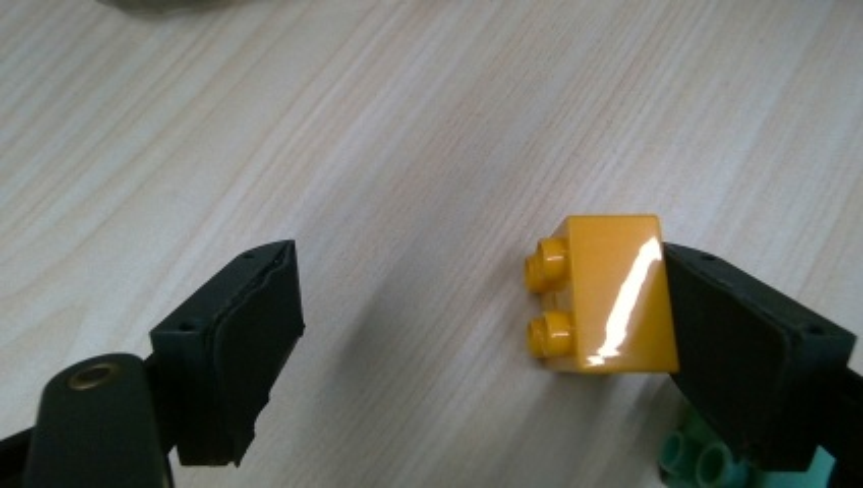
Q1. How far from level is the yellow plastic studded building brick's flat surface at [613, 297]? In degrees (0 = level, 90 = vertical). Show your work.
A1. Normal (right, down, forward): [0.01, -0.27, -0.96]
Up: [-0.04, -0.26, -0.96]
Result: 3 degrees

